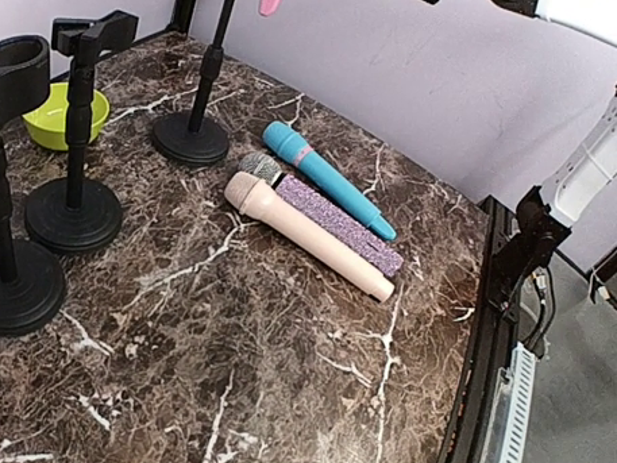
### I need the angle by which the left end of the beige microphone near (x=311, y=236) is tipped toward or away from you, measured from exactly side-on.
2° toward me

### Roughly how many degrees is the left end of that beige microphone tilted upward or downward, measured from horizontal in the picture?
36° upward

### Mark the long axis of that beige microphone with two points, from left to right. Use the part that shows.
(x=230, y=180) and (x=390, y=296)

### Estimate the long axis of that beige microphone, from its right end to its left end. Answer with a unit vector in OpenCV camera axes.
x=-0.81, y=-0.58, z=-0.02

